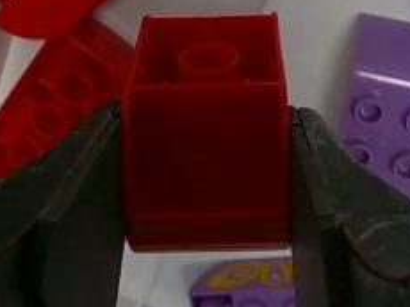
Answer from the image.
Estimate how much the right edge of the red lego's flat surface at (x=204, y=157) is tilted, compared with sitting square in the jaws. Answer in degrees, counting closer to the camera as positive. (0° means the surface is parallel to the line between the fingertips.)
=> 0
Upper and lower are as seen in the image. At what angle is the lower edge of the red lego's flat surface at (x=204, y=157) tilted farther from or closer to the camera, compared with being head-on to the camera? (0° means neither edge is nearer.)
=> 7 deg farther
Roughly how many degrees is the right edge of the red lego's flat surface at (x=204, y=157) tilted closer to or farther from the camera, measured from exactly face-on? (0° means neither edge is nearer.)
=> 3 deg closer
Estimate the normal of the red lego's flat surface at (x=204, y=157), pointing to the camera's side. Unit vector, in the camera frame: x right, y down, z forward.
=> x=-0.06, y=0.12, z=-0.99
